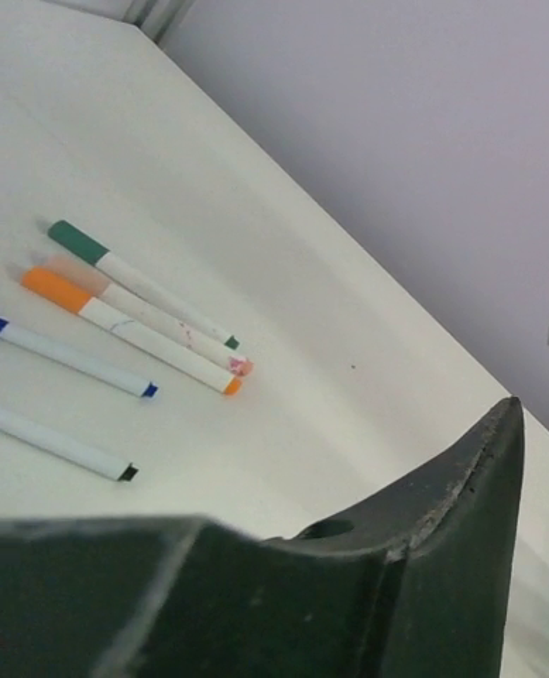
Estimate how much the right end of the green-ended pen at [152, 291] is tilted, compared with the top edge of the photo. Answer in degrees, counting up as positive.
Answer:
-33
